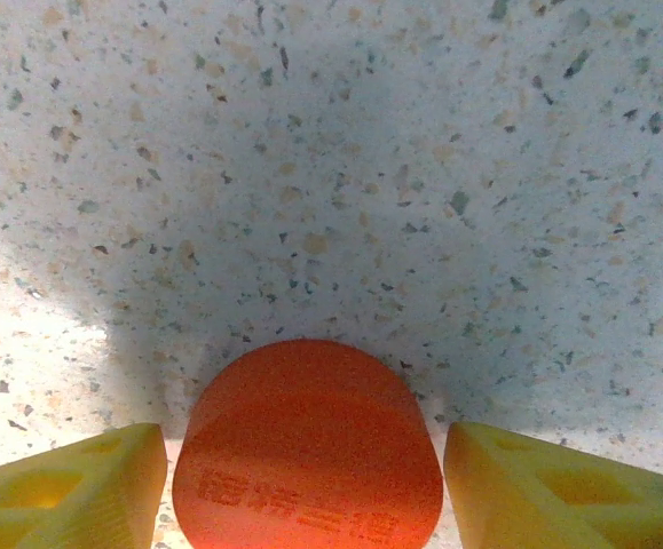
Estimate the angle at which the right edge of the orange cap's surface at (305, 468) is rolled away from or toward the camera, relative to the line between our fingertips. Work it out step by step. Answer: Normal (right, down, forward): x=0.06, y=0.30, z=-0.95
Line between the fingertips: x=1.00, y=-0.01, z=0.06
Result: 0 deg.
